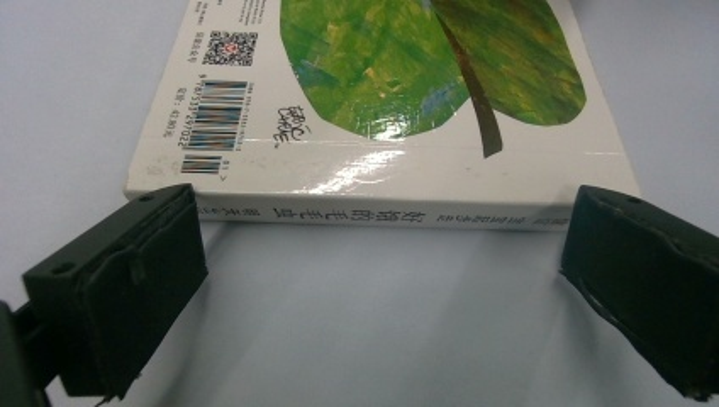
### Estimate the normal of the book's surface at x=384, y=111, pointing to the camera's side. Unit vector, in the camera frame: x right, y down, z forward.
(0.02, -0.41, -0.91)

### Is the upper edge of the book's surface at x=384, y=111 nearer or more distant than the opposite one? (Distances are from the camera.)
More distant

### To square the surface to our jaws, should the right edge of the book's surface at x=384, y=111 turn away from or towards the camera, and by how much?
Turn it 1 degree towards the camera

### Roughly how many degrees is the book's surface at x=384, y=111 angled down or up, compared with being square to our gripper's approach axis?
42 degrees up

